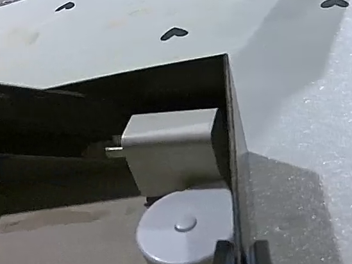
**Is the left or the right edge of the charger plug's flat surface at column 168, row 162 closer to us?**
Right

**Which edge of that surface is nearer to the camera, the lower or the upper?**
Upper

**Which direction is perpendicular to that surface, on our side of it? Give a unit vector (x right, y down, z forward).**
(-0.24, 0.54, -0.81)

